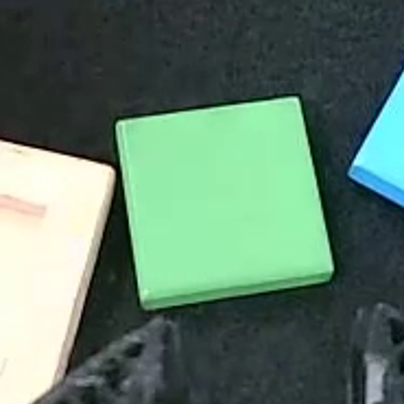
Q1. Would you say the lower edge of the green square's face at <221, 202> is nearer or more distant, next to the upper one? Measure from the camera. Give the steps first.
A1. Normal (right, down, forward): x=0.00, y=-0.32, z=-0.95
Result: Nearer

